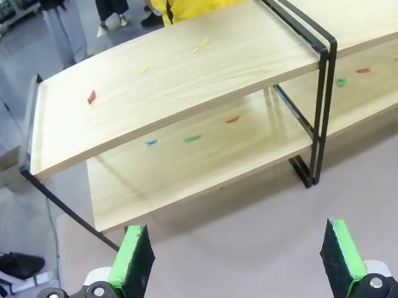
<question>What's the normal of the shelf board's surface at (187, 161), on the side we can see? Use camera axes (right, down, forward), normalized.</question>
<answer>(-0.22, -0.57, -0.79)</answer>
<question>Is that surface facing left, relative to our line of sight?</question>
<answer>yes</answer>
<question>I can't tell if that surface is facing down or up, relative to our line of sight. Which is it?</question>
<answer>up</answer>
